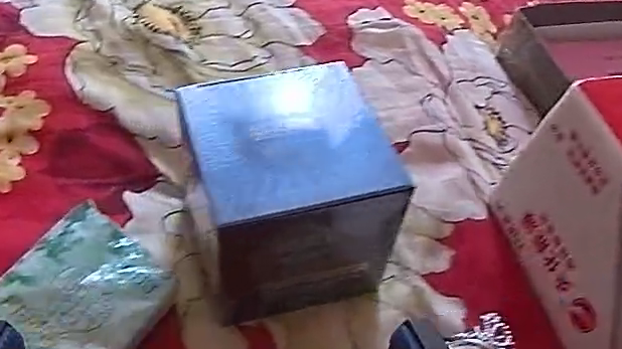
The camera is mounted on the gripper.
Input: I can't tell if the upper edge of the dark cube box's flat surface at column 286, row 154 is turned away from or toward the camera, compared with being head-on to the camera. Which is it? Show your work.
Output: Normal (right, down, forward): [0.10, -0.64, -0.76]
Result: away from the camera
